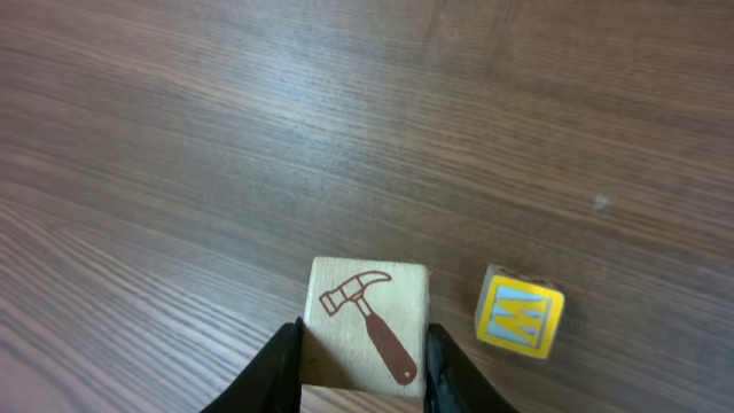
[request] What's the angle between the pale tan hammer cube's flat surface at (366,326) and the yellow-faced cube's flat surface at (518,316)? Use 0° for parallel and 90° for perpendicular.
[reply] 27°
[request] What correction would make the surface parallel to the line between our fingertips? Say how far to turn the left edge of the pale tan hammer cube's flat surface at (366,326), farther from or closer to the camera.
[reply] Turn it 5° closer to the camera
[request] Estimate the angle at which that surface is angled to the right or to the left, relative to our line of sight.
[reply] 4° left
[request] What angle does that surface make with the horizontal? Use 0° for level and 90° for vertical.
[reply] 25°
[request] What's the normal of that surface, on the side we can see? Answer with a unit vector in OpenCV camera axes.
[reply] [-0.08, -0.39, -0.92]
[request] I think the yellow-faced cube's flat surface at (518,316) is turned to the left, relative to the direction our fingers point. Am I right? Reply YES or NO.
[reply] YES
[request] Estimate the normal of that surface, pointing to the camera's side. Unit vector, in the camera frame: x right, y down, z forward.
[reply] [-0.26, 0.04, -0.97]
